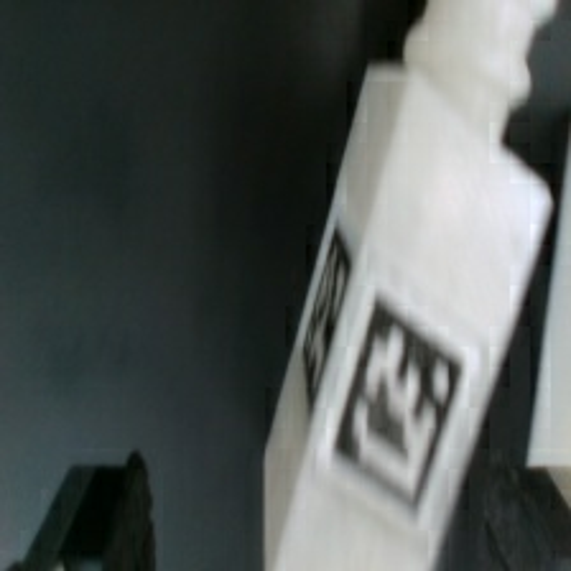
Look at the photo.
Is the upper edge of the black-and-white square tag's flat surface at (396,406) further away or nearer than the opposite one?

Nearer

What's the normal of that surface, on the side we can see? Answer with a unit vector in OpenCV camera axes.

(0.01, 0.22, -0.98)

